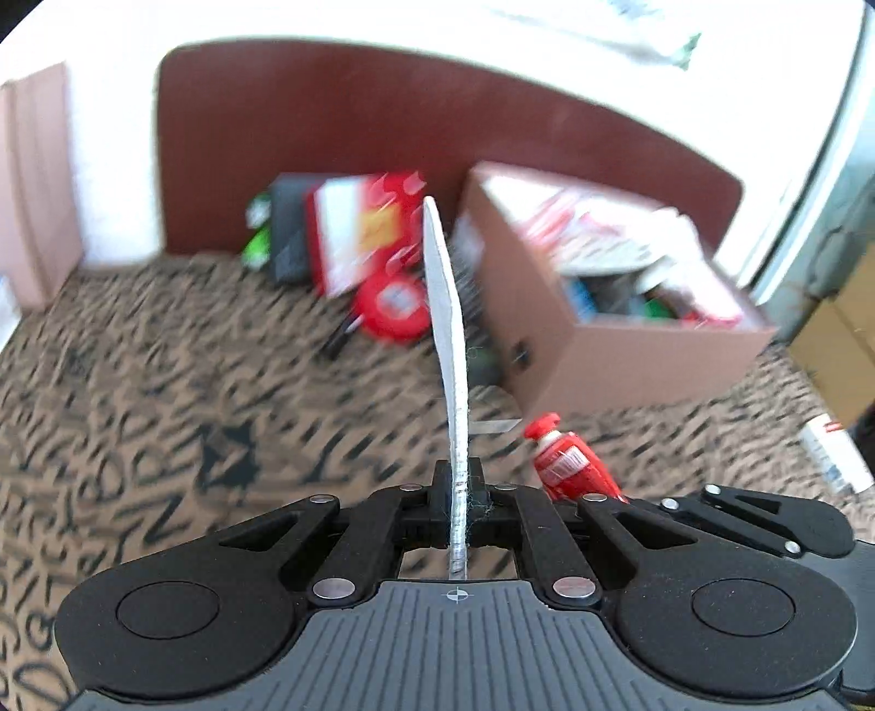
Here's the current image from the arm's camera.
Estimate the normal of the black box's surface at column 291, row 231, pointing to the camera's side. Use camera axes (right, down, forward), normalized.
[0.46, 0.37, -0.81]
